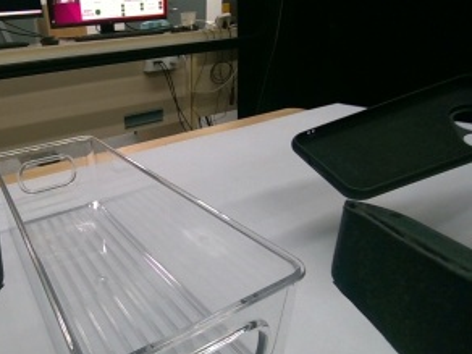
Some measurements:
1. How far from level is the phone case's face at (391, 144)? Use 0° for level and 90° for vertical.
24°
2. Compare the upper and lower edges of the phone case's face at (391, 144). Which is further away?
upper
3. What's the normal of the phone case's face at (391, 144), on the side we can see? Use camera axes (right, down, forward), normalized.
x=0.04, y=-0.68, z=-0.73
